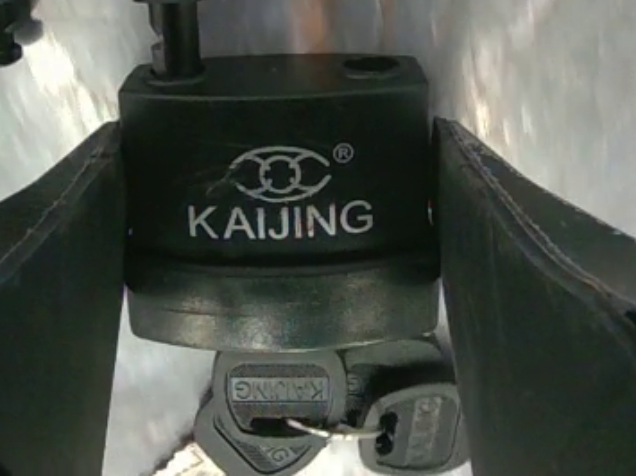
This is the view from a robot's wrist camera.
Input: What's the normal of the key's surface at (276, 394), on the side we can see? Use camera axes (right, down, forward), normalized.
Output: (0.00, 0.54, -0.84)
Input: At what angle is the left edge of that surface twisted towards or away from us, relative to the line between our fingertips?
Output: away from us by 1 degree
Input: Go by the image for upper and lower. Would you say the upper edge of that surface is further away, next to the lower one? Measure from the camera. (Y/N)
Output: N
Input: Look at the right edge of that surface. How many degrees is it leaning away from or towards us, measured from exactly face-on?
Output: towards us by 3 degrees
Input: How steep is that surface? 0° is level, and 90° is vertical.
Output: 2 degrees
